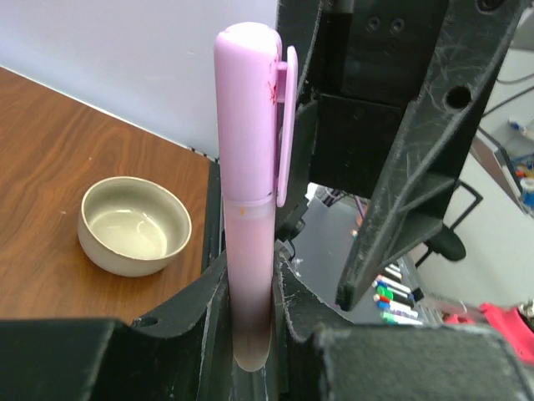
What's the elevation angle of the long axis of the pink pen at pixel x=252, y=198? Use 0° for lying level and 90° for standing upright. 61°
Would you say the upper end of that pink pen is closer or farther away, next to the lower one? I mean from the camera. closer
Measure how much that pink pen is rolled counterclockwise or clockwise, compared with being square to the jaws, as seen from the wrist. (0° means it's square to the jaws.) CW by 3°
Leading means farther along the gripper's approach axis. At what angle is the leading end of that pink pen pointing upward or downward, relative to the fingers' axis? up by 72°
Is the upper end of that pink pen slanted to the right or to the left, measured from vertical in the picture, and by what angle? right by 2°
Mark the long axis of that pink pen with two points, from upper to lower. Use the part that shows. x=258, y=23 and x=246, y=371
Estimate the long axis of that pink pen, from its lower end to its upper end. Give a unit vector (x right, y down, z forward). x=0.05, y=-0.87, z=-0.50
